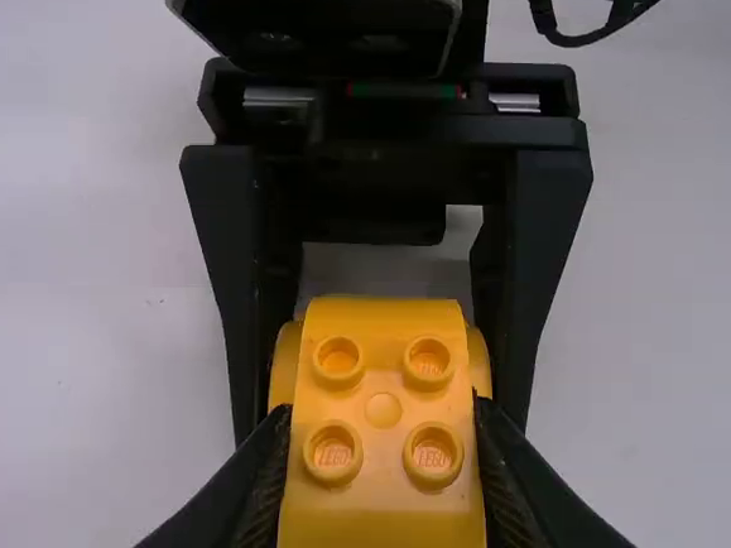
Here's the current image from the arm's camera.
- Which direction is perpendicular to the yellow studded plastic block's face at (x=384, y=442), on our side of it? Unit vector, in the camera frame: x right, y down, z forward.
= (-0.02, -0.55, -0.83)
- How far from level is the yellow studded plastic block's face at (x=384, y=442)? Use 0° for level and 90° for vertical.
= 4°
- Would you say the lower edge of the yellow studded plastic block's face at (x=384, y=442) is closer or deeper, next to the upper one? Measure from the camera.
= Closer
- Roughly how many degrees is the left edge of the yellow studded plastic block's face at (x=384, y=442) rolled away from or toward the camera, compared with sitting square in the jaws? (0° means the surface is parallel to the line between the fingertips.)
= 1° toward the camera
